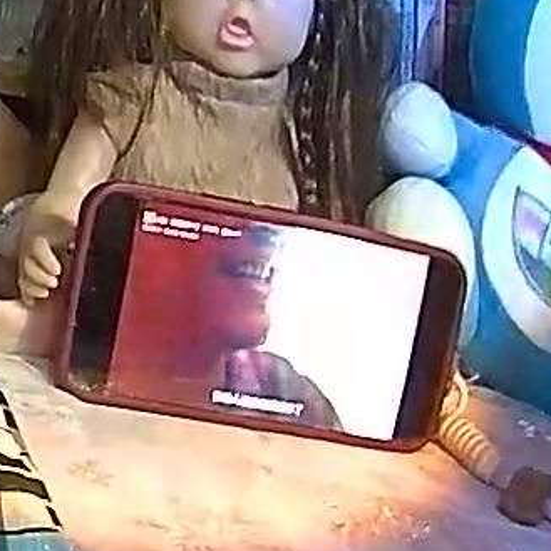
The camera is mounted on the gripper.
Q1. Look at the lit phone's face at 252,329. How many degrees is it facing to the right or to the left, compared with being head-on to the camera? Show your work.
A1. Normal (right, down, forward): x=0.36, y=0.14, z=-0.92
Result: Right by 20°

